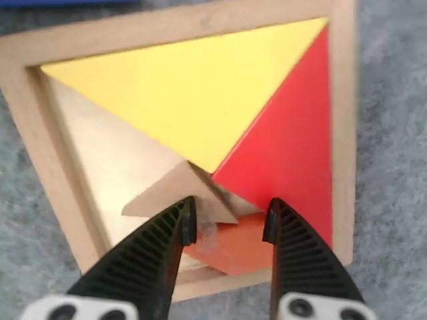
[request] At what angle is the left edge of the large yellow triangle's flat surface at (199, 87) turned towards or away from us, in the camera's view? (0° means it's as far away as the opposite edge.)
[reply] towards by 3 deg
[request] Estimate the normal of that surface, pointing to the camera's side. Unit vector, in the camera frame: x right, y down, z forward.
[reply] (0.09, 0.33, -0.94)
